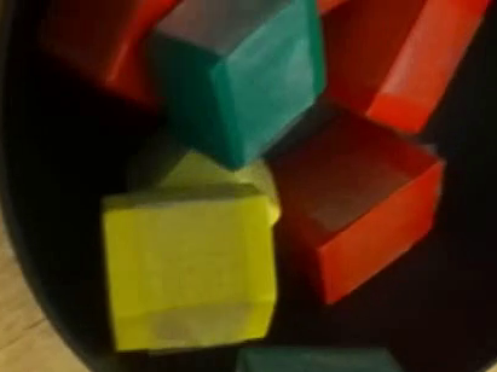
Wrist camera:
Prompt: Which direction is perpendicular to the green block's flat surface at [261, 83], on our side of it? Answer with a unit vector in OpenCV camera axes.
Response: [0.59, 0.31, -0.74]

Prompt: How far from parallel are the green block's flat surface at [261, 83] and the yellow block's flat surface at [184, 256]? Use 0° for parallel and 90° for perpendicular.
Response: 32°

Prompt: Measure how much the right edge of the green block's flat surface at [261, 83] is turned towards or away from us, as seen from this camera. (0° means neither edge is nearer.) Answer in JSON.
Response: {"direction": "away", "degrees": 38}

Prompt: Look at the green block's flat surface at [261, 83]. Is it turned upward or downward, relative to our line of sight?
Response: Down

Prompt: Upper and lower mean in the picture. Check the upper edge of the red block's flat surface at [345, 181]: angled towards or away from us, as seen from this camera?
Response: Away

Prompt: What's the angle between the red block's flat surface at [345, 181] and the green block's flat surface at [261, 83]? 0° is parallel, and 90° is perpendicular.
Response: 78°

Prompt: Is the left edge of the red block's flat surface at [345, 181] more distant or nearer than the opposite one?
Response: More distant

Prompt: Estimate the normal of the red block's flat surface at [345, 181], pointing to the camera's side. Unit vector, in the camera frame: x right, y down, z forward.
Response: [-0.25, -0.64, -0.73]

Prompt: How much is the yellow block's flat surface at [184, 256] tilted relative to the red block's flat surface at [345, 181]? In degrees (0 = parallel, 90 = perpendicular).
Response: 47°

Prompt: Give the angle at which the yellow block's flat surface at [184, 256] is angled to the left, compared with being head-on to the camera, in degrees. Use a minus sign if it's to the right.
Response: -11

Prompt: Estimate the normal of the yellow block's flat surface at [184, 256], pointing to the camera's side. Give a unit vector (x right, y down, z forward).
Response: [0.27, -0.07, -0.96]

